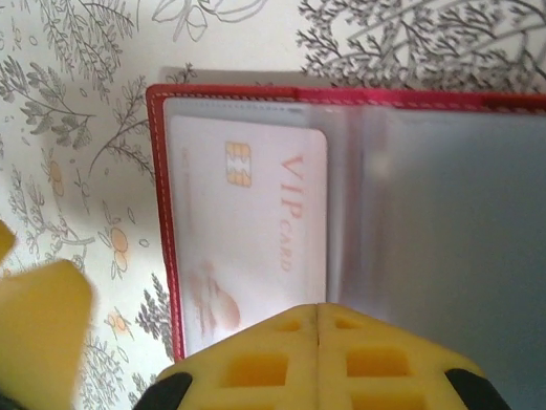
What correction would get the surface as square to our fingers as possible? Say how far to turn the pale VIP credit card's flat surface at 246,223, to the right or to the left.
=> turn it 35° to the right
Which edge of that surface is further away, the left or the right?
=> the left edge
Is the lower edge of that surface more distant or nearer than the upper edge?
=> more distant
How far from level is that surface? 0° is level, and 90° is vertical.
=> 1°
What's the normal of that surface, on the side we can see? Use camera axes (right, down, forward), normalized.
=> x=-0.64, y=0.25, z=-0.73
